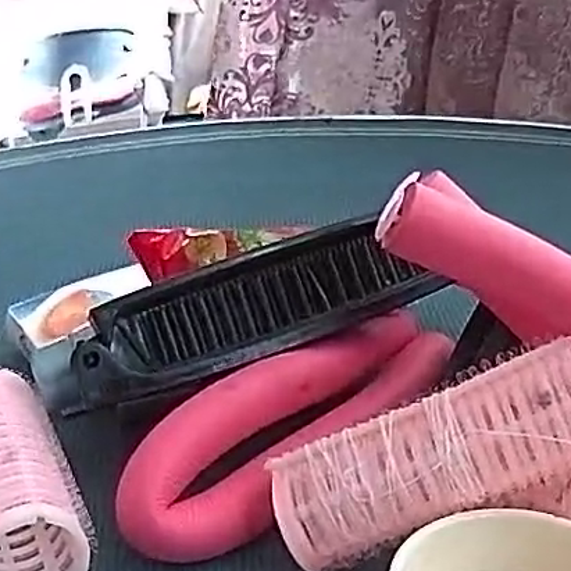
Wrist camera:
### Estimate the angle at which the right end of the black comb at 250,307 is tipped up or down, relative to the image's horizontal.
Up by 21 degrees.

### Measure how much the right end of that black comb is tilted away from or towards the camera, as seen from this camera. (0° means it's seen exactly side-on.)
Away by 13 degrees.

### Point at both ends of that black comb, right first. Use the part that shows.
435,243 and 71,386

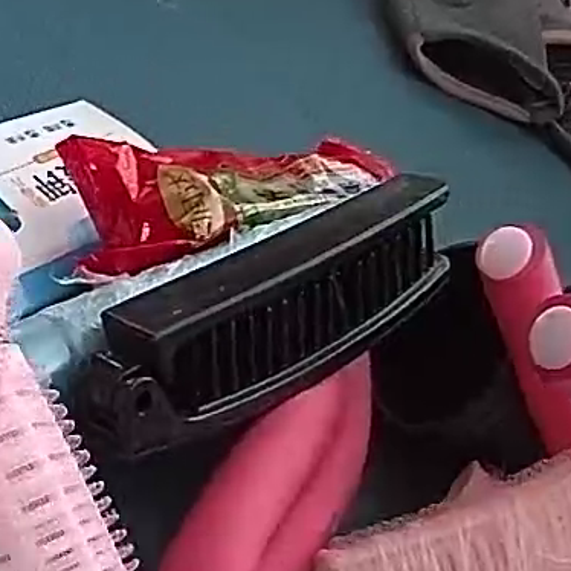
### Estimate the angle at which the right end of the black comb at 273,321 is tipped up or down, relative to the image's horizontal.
Up by 31 degrees.

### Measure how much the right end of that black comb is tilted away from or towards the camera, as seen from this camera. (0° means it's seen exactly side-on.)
Away by 43 degrees.

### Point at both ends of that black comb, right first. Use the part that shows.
458,205 and 81,429

